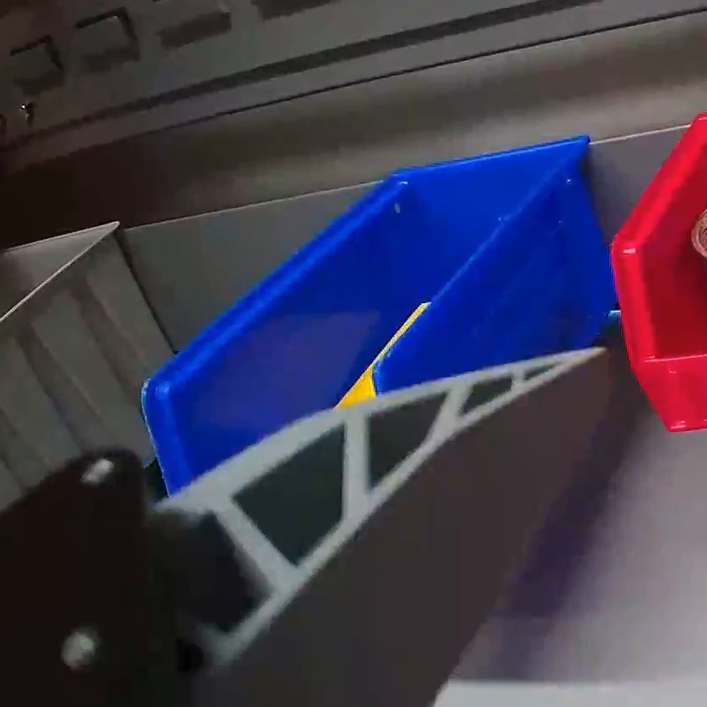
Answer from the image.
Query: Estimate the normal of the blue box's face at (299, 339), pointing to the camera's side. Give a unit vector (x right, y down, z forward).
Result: x=0.77, y=-0.01, z=-0.64
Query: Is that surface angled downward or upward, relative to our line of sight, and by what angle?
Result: Up by 1 deg.
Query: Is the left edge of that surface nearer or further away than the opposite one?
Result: Nearer.
